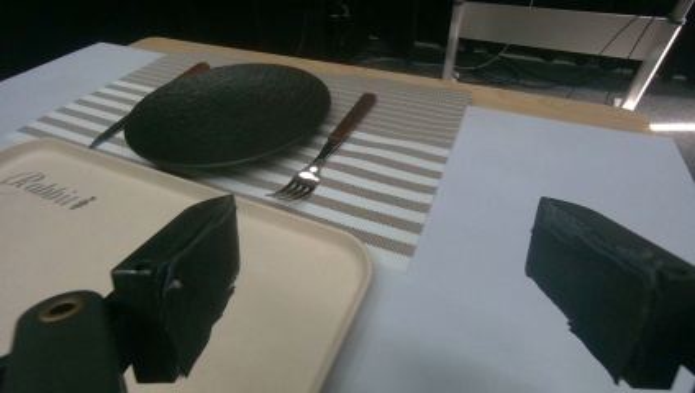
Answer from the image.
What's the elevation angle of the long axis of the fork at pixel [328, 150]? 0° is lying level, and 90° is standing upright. 3°
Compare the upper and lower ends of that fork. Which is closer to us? Lower
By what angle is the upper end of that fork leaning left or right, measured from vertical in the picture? 37° right
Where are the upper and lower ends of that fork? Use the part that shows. [372, 92] and [285, 206]
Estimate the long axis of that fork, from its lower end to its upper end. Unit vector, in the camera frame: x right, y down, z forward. x=0.41, y=-0.67, z=0.62
